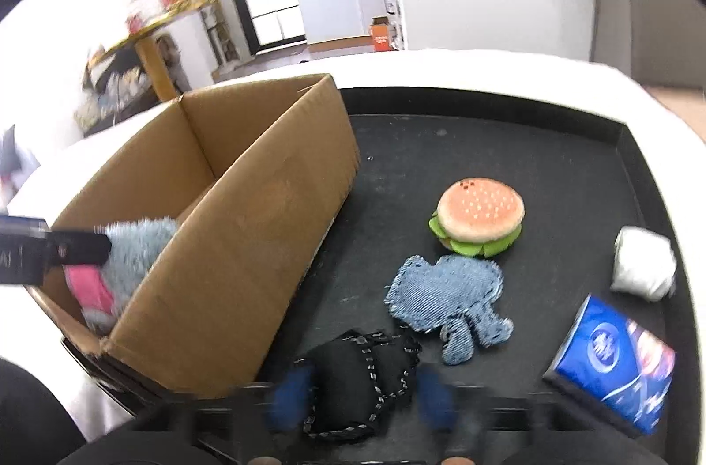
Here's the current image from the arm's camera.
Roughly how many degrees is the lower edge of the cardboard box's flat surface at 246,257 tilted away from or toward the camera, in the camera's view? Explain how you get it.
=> Normal (right, down, forward): (0.90, 0.09, -0.43)
Result: 9° away
